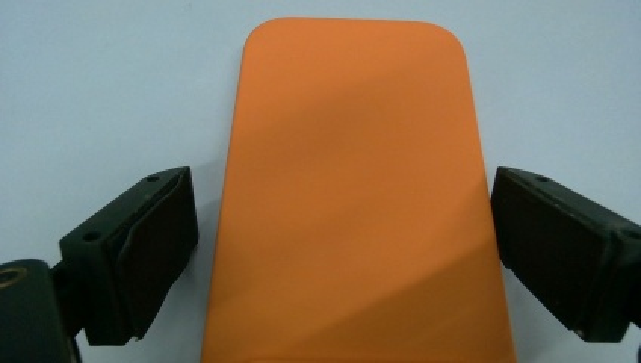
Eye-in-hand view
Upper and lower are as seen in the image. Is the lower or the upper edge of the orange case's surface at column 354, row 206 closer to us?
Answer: the lower edge
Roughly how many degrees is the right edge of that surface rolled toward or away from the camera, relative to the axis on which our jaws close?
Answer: away from the camera by 1°
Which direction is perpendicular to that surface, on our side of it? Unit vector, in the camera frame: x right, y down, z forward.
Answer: x=0.01, y=-0.34, z=-0.94
